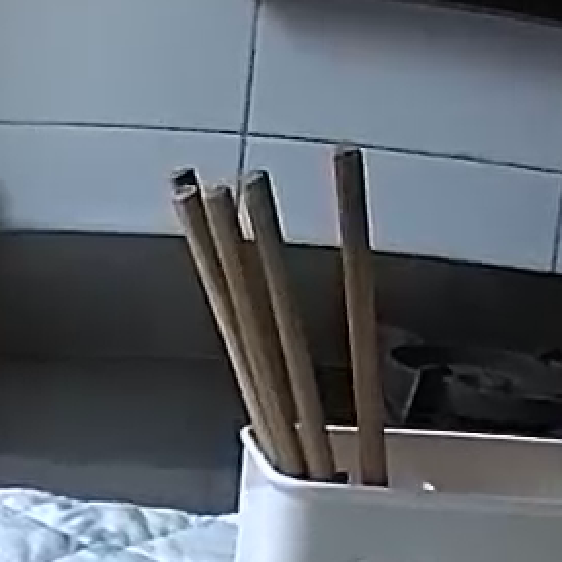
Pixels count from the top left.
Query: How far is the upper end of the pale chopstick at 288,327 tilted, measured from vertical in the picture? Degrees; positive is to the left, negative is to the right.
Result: 13
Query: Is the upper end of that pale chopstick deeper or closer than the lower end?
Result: Closer
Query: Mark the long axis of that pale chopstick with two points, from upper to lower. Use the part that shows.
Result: 252,173 and 323,483
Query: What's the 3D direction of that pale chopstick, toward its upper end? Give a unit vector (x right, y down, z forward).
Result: x=-0.20, y=-0.89, z=-0.42
